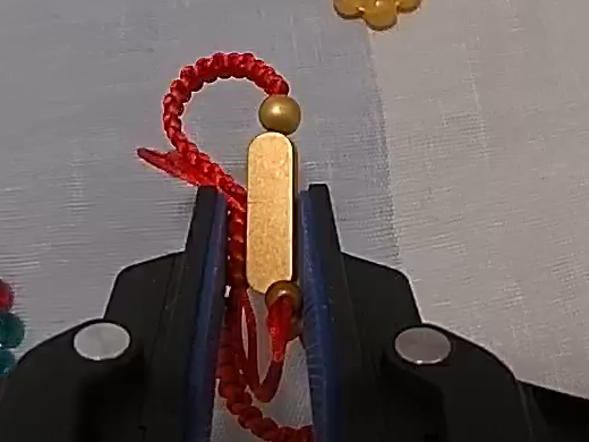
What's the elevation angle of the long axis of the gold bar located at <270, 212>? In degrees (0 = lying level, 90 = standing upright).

6°.

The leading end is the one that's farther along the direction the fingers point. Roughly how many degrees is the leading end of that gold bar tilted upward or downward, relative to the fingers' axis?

Up by 44°.

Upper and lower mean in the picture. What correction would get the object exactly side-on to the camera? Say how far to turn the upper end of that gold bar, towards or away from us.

Turn it towards us by 17°.

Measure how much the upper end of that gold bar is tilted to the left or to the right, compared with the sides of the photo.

Right by 2°.

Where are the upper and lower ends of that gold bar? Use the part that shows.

<272, 131> and <268, 292>

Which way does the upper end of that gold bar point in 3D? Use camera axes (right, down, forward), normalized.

x=0.01, y=-0.96, z=0.28

